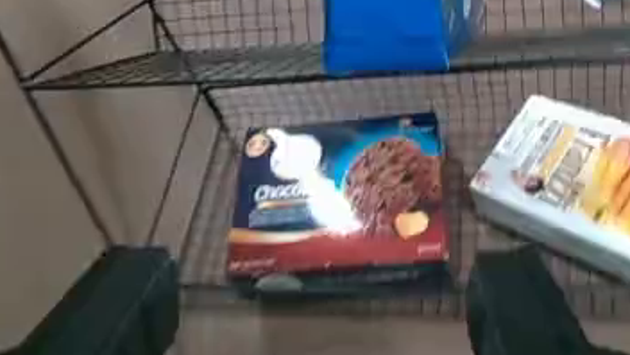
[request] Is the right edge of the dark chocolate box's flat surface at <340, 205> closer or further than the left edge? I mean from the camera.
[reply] Closer
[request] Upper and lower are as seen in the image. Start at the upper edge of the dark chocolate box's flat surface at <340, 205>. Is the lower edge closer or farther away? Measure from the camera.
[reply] Closer
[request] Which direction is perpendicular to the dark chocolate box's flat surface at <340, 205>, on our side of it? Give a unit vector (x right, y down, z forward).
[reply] [-0.25, -0.53, -0.81]
